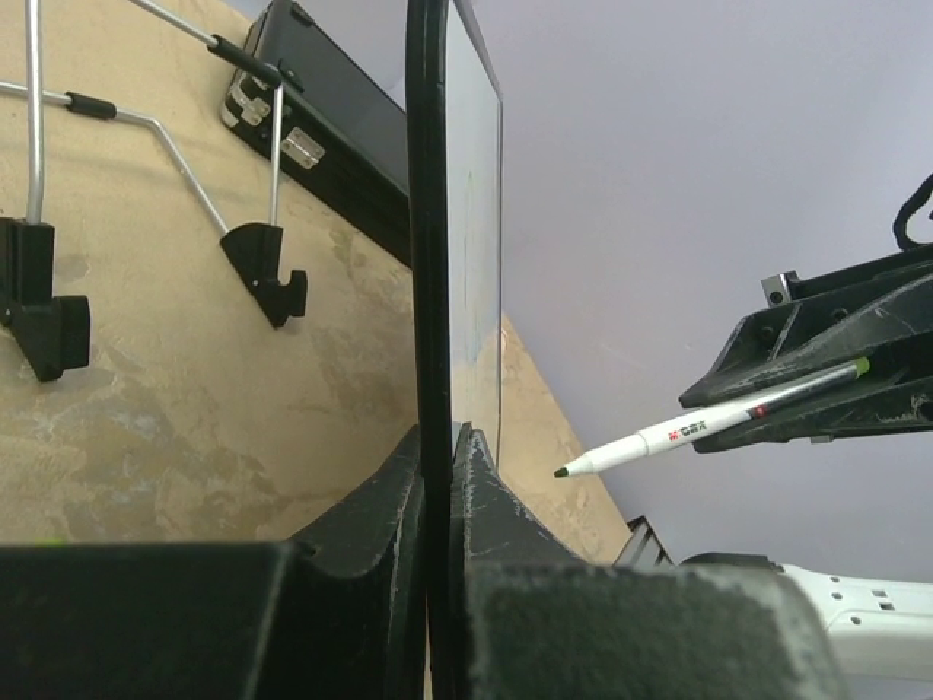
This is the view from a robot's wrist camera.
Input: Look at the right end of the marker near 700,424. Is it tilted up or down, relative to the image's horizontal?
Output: Up
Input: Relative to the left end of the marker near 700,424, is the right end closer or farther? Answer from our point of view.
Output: Farther
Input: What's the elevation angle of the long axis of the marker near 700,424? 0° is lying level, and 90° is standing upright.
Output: 54 degrees
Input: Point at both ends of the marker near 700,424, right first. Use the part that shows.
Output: 869,364 and 554,475
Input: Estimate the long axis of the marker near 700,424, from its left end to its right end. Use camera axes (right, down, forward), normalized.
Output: [0.95, -0.29, 0.13]
